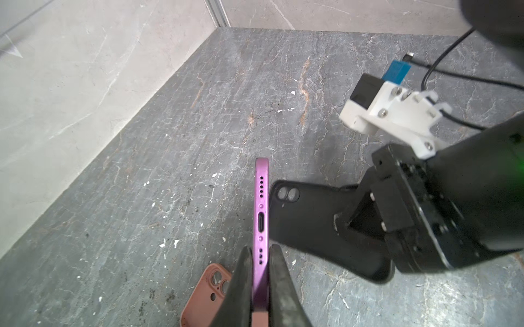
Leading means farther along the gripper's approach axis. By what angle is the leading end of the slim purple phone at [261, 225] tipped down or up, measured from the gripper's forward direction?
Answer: up by 34 degrees
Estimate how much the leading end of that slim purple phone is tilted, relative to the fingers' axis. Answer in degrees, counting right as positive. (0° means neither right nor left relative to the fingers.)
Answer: 2
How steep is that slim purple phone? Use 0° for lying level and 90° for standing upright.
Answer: 2 degrees
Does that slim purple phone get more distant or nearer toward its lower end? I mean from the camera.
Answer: nearer
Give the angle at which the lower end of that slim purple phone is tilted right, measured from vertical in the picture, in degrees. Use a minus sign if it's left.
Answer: -1
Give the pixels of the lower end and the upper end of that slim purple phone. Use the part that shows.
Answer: [259, 311] and [262, 157]
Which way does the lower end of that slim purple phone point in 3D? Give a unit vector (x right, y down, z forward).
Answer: (-0.02, 0.89, -0.45)
